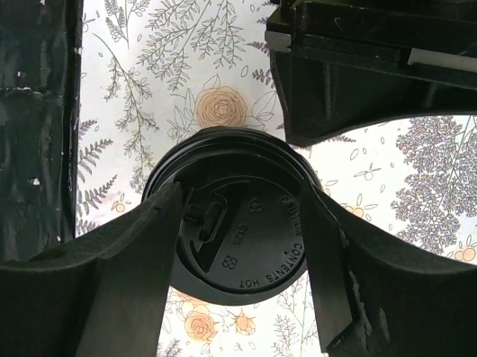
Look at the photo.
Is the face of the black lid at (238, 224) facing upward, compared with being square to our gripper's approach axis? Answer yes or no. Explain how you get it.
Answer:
Normal (right, down, forward): x=0.00, y=0.37, z=-0.93
Fingers: x=0.01, y=-0.82, z=0.57
Result: yes
